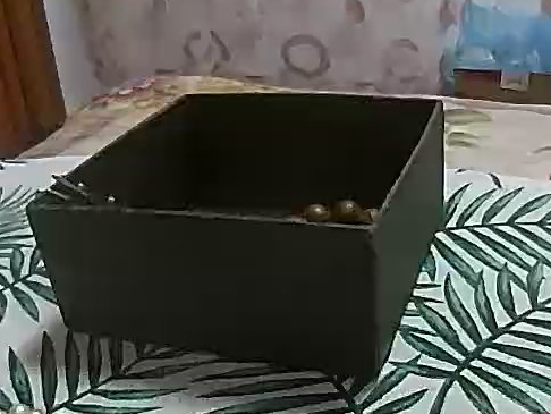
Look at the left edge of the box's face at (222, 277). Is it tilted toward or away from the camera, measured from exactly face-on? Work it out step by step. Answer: Normal (right, down, forward): x=-0.36, y=0.45, z=-0.82
Result: Away
